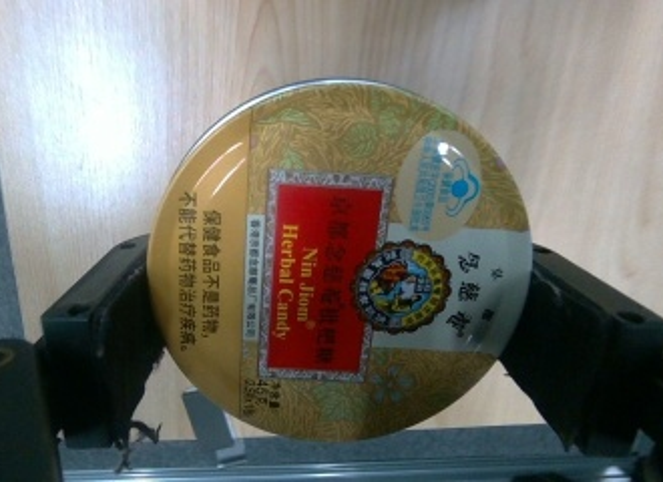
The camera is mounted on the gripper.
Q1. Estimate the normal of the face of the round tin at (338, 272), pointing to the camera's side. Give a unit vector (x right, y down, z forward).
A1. (0.11, 0.31, -0.94)

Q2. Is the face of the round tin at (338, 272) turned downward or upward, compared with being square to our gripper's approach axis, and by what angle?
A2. 0 degrees

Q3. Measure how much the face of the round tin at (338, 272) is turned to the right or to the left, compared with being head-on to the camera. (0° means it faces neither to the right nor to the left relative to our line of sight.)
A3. to the right by 8 degrees

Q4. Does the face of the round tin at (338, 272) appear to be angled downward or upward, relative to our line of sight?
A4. downward

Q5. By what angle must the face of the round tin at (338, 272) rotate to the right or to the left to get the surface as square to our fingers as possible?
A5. 0 degrees

